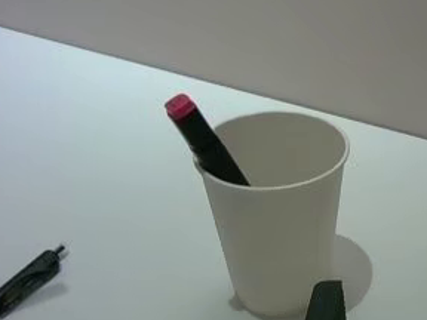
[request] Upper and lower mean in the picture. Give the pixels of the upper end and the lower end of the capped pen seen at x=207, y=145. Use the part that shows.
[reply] x=172, y=97 and x=240, y=191
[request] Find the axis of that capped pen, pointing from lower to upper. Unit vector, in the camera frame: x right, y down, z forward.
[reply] (-0.47, -0.68, -0.56)
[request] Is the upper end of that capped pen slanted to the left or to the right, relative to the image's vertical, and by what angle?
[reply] Left by 36°
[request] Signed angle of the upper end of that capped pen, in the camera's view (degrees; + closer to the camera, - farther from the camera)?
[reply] 33
